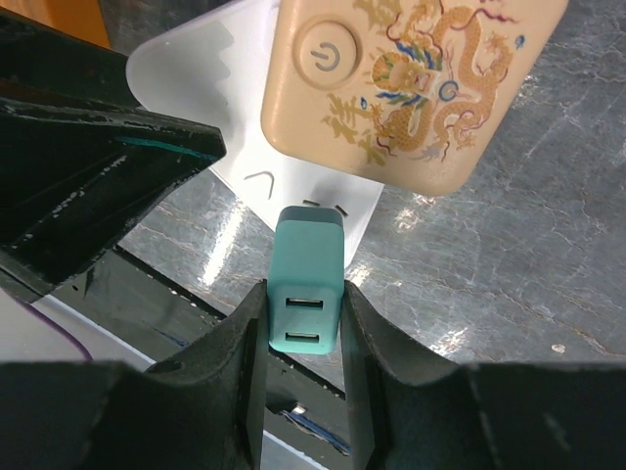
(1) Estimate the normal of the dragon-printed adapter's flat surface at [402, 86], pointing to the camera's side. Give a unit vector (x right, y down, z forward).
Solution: [-0.14, 0.60, -0.79]
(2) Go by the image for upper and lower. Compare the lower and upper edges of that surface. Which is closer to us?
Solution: upper
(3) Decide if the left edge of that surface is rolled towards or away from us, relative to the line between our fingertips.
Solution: away
